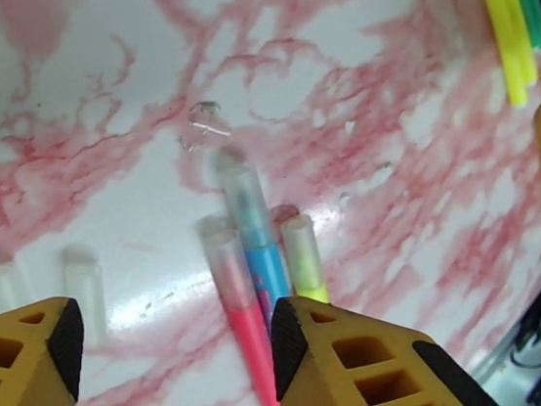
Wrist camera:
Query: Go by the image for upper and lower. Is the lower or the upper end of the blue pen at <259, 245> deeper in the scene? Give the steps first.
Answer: Ends: lower <280, 327>; upper <235, 161>
Axis, upper to lower (right, down, forward): (0.25, 0.90, 0.35)
Result: the lower end
